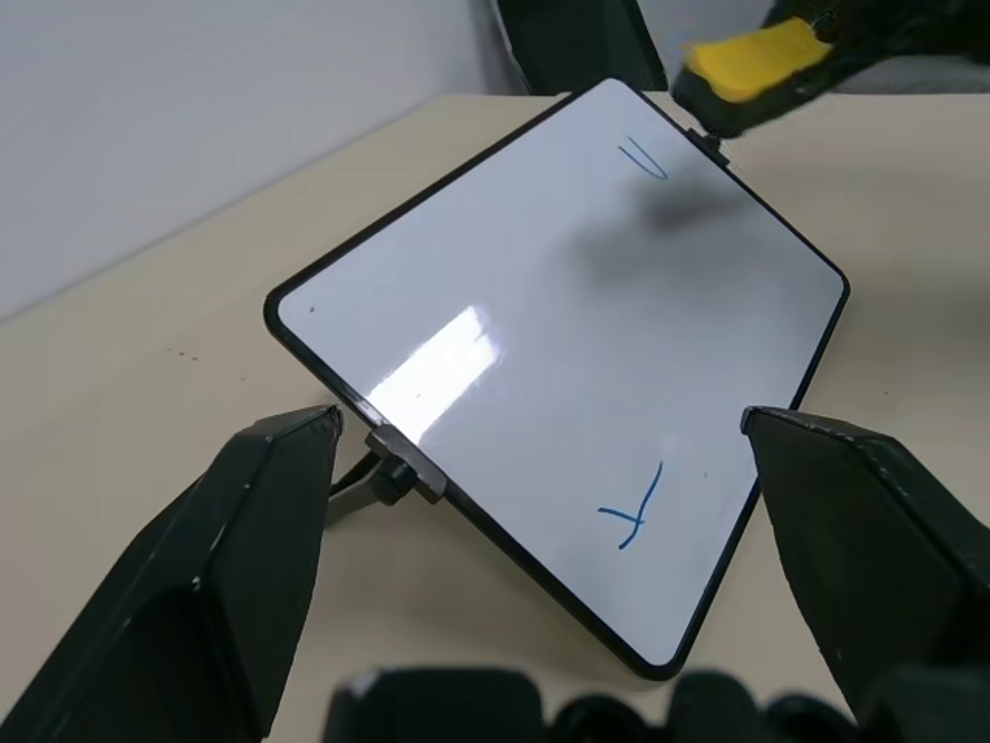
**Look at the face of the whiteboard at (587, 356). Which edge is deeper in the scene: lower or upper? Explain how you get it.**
Normal (right, down, forward): x=0.36, y=-0.41, z=-0.84
Result: the upper edge

